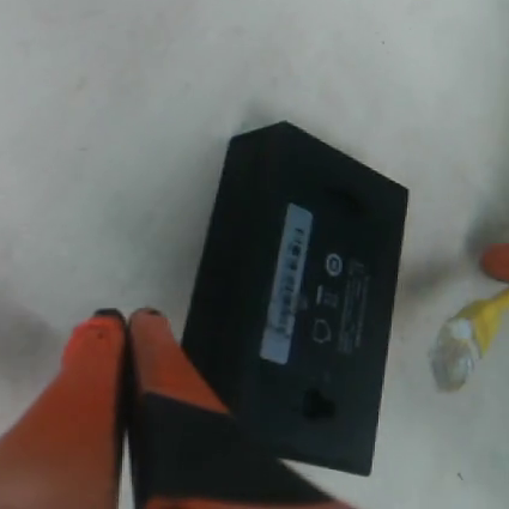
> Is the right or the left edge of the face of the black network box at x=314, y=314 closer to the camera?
The left edge.
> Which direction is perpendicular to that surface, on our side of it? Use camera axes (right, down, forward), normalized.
(0.67, -0.05, -0.74)
